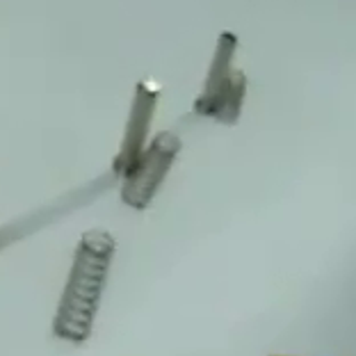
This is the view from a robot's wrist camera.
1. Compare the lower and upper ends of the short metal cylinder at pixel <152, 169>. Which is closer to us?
the lower end
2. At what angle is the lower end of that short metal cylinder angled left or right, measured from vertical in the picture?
30 degrees left
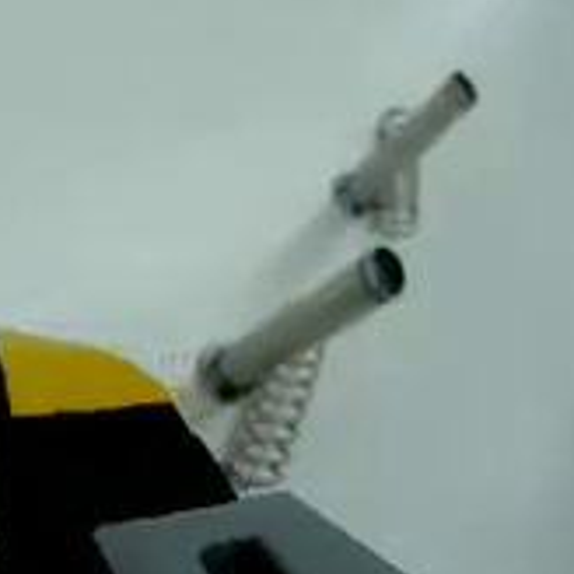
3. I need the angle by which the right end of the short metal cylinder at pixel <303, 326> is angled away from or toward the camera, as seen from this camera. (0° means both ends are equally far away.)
43 degrees toward the camera
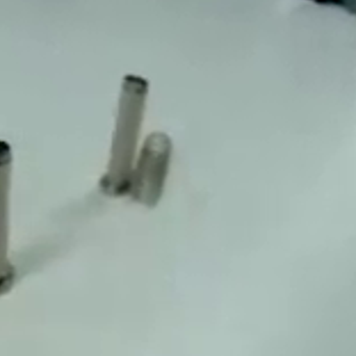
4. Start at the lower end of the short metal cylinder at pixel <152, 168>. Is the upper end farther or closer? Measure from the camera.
farther
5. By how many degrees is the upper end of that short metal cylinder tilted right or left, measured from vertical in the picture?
13 degrees right
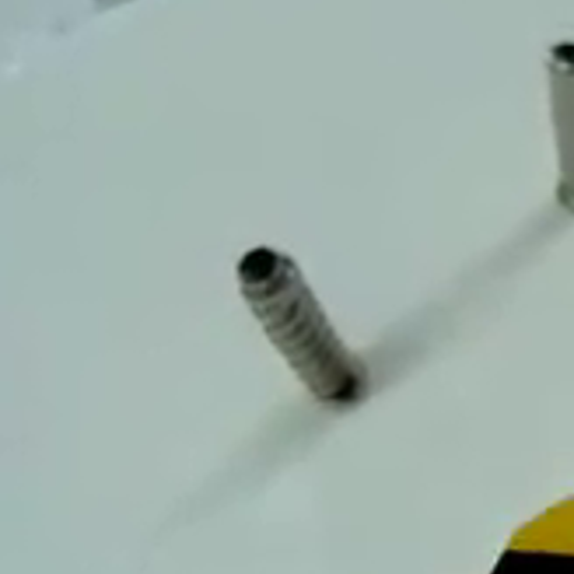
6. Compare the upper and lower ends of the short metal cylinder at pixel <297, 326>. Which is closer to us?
the upper end
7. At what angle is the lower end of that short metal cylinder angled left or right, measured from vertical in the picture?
35 degrees right
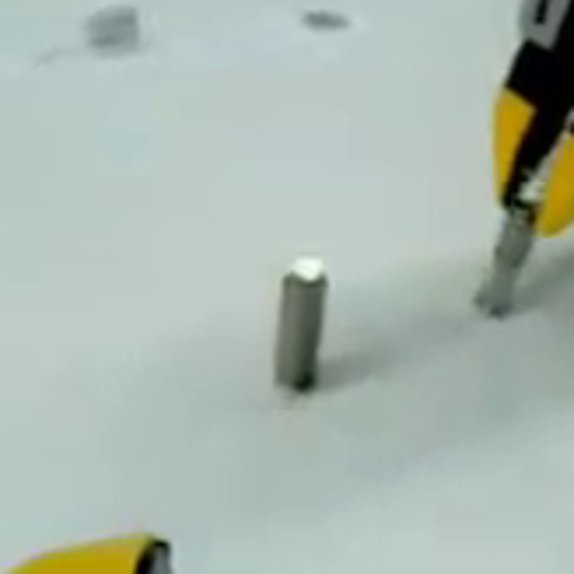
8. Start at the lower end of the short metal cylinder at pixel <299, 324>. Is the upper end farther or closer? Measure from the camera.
closer
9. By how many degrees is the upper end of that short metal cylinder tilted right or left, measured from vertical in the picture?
7 degrees right
